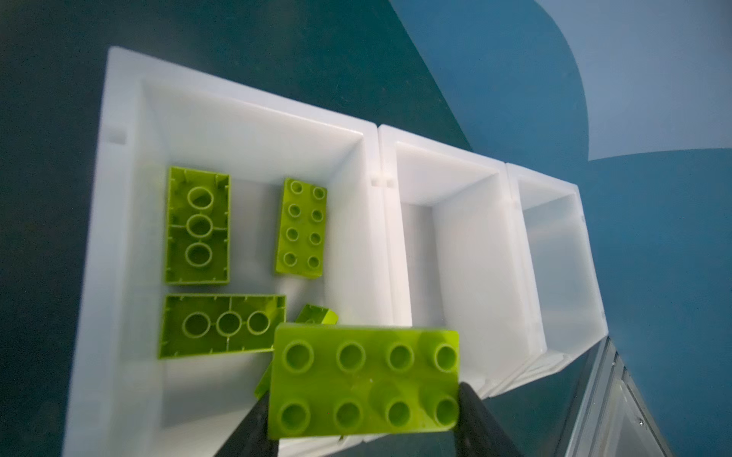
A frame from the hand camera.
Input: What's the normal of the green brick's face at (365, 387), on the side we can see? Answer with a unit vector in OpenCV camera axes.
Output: (0.19, -0.21, -0.96)
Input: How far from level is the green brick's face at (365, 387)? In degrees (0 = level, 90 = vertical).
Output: 17°.
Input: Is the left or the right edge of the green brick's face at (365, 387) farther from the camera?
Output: Right.
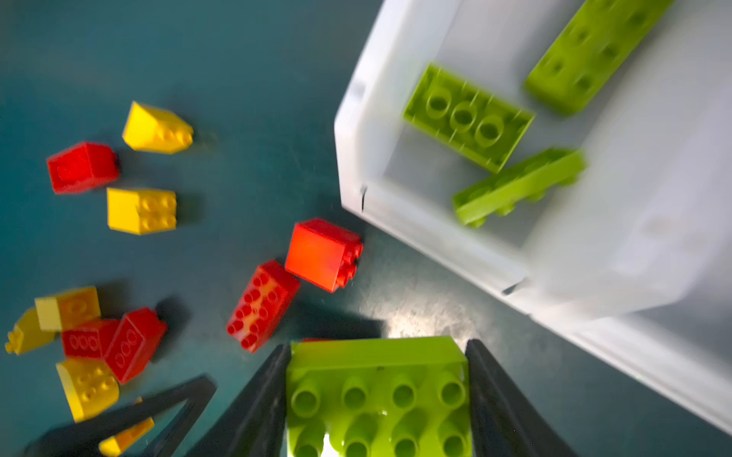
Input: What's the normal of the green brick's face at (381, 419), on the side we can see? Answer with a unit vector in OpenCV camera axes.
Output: (0.04, 0.01, -1.00)
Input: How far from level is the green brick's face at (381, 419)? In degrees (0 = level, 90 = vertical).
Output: 21°.
